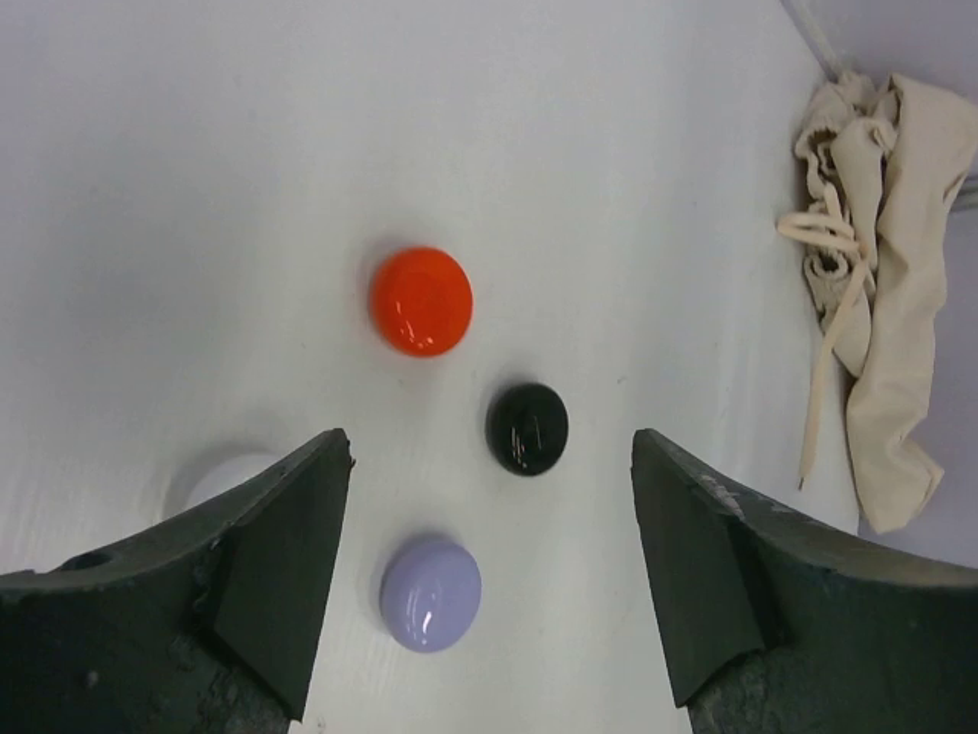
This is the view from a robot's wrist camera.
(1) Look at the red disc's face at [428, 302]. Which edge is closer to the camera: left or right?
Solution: the left edge
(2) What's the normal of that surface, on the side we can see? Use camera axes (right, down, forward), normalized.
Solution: (0.66, 0.01, -0.75)
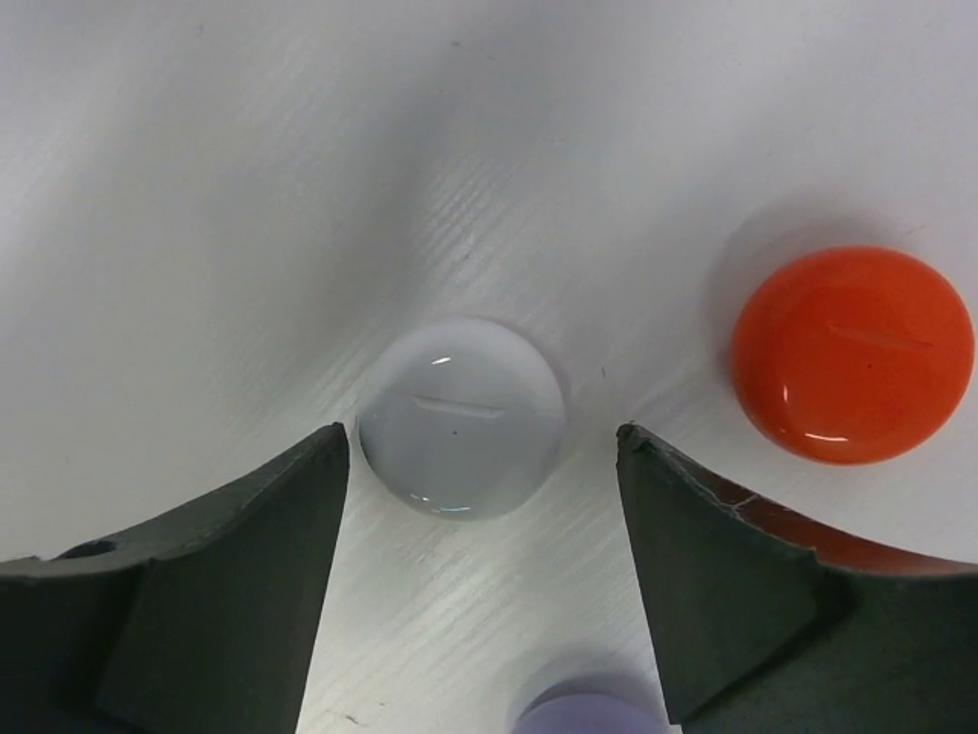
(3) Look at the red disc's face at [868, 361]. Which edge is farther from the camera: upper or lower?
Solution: the lower edge
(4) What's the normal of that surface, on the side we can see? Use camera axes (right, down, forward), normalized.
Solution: (-0.10, 0.15, -0.98)
